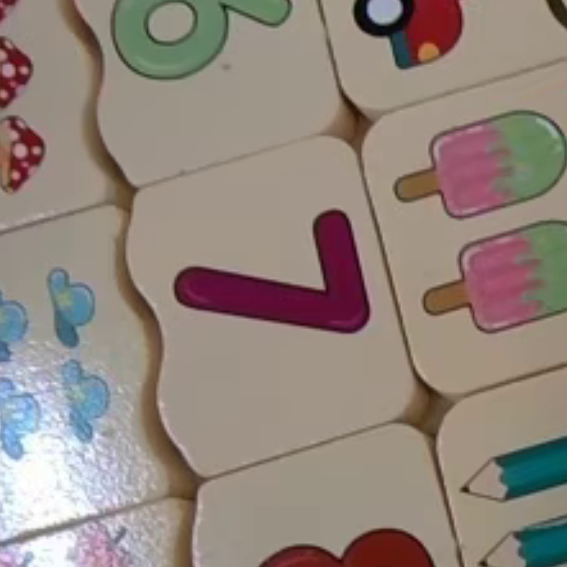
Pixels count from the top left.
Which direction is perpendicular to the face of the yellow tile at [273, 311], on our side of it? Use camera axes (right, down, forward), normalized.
(-0.45, -0.32, -0.84)

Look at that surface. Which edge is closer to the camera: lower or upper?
lower

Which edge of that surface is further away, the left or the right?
left

